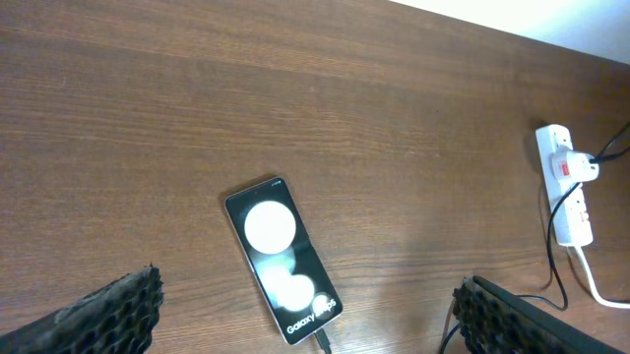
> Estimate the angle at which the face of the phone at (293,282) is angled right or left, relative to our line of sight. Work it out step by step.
Normal (right, down, forward): [0.34, -0.29, -0.89]
Result: Right by 16°.
